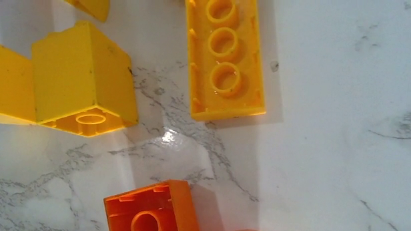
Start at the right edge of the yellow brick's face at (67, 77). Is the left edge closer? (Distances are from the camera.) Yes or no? No
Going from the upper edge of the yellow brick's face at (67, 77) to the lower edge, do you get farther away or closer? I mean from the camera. Closer
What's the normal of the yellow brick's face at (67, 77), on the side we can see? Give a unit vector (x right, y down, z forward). [-0.30, -0.27, -0.92]
